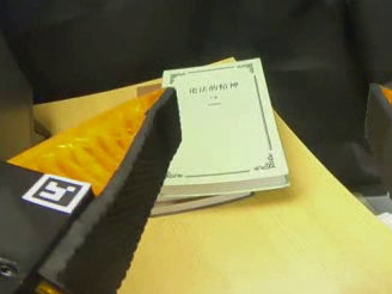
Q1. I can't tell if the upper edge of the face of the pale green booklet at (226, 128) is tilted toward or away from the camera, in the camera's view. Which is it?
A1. away from the camera

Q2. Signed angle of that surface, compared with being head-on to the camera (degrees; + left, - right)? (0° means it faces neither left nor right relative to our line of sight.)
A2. 18

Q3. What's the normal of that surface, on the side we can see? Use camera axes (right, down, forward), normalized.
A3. x=-0.31, y=-0.50, z=-0.81

